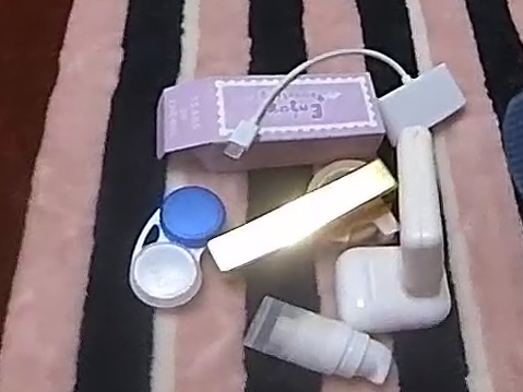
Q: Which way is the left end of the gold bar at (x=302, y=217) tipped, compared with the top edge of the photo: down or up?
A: down
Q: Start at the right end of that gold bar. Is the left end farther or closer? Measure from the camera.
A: closer
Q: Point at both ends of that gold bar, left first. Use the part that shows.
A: (x=212, y=259) and (x=391, y=172)
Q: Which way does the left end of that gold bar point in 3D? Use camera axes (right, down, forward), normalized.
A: (-0.89, 0.42, -0.16)
